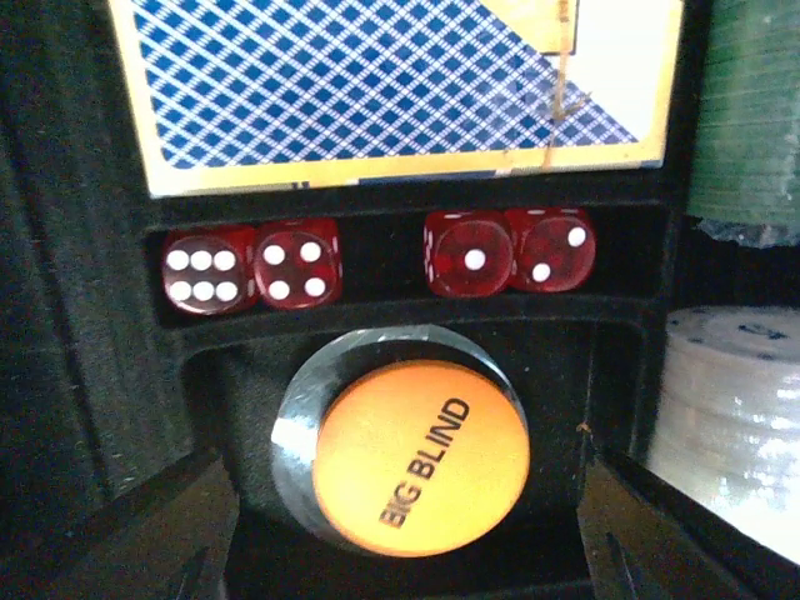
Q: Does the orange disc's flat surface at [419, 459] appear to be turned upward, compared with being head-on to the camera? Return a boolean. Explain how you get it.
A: Normal (right, down, forward): (0.08, 0.21, -0.97)
Result: false
